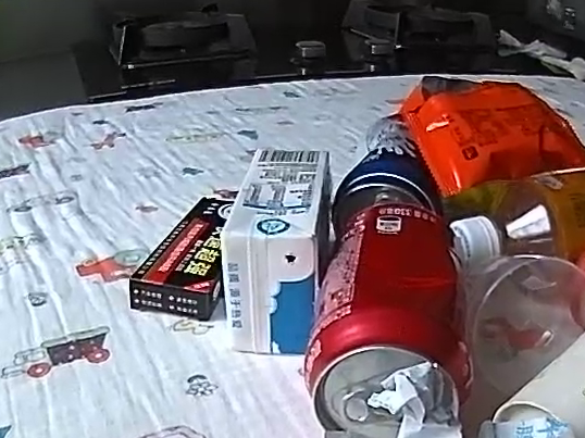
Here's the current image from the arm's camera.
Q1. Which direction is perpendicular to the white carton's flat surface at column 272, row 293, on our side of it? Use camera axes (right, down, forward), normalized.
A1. [-0.10, 0.43, -0.90]

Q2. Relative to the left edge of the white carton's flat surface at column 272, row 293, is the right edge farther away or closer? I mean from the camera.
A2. Closer

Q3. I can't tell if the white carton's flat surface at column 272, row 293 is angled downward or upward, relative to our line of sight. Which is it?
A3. Downward

